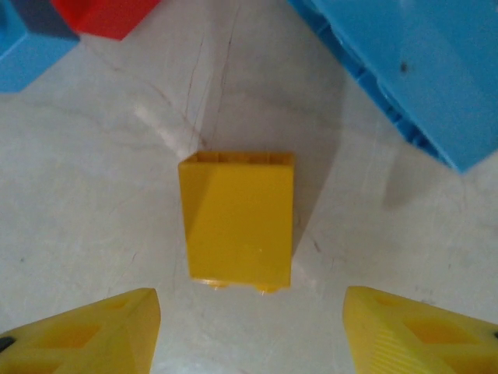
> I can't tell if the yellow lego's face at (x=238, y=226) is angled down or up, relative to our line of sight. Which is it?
Down.
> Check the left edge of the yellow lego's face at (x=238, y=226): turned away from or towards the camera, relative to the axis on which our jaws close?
Away from the camera.
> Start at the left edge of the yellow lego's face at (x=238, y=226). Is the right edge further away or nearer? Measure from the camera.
Nearer.
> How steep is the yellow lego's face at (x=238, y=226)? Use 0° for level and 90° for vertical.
1°.
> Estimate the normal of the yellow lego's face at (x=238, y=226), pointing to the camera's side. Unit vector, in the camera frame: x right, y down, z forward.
x=-0.18, y=0.32, z=-0.93
